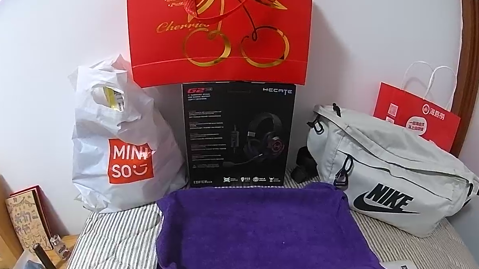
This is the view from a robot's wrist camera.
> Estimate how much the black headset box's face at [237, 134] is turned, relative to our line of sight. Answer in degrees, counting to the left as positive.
-5
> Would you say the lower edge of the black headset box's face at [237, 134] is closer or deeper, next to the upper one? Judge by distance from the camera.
deeper
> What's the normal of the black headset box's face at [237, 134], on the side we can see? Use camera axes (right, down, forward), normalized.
(0.09, 0.34, -0.94)
